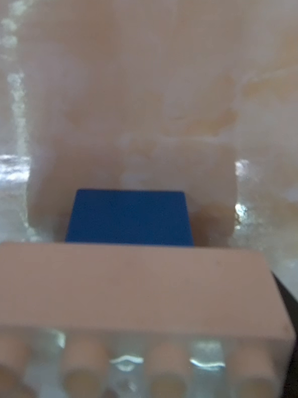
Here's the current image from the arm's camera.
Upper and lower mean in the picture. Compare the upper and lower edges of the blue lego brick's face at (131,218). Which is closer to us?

The lower edge.

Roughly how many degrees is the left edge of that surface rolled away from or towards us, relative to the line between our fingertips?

2° towards us.

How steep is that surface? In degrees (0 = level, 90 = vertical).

82°.

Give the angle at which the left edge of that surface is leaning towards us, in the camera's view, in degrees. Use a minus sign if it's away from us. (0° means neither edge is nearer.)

4

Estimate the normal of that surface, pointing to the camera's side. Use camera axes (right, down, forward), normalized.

(0.08, -0.71, -0.70)

